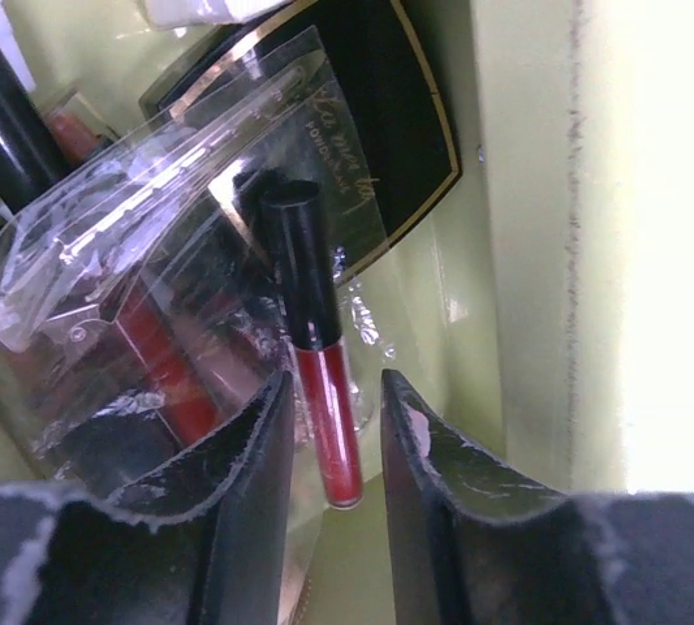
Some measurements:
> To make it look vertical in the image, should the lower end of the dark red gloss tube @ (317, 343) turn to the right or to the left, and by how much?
turn it 11 deg to the left
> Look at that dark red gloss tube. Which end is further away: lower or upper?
the lower end
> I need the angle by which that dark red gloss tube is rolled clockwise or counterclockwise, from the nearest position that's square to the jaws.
8 deg counterclockwise
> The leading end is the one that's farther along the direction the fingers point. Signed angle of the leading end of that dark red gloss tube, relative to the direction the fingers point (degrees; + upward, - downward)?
69
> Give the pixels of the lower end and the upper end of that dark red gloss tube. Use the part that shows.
(349, 508) and (286, 182)
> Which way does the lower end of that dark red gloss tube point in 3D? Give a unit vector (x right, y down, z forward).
[0.14, 0.86, 0.49]
